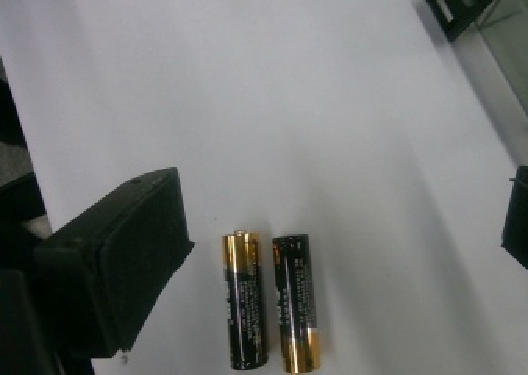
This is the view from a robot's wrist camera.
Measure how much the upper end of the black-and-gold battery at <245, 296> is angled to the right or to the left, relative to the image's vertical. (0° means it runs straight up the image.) Left by 5 degrees.
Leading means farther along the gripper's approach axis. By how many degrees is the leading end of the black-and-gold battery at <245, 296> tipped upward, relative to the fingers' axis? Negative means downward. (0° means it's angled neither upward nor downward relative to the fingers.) 67
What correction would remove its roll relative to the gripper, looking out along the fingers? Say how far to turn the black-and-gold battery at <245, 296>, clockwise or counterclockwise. Turn it CW by 7 degrees.
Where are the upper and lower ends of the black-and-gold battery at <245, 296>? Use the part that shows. <239, 231> and <251, 368>
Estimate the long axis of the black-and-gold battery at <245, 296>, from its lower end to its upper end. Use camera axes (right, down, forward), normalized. (-0.09, -0.99, 0.10)
